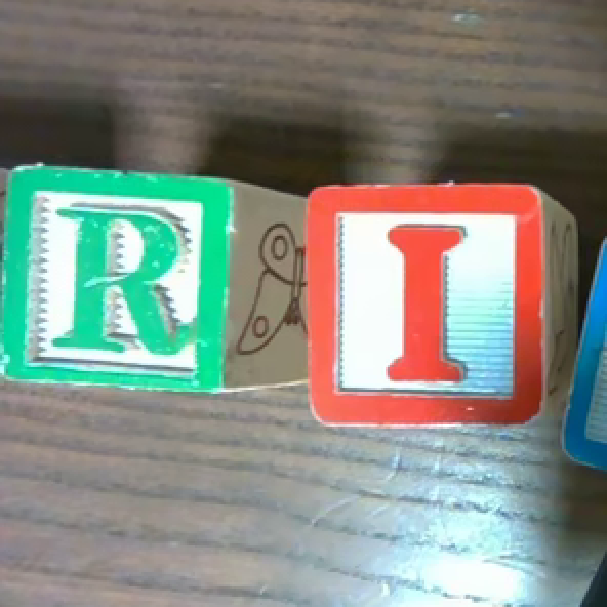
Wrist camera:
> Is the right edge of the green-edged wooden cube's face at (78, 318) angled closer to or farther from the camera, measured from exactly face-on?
Closer.
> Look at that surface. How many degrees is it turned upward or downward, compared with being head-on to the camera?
Down by 2 degrees.
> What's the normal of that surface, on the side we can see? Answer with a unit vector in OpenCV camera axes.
[-0.49, 0.01, -0.87]
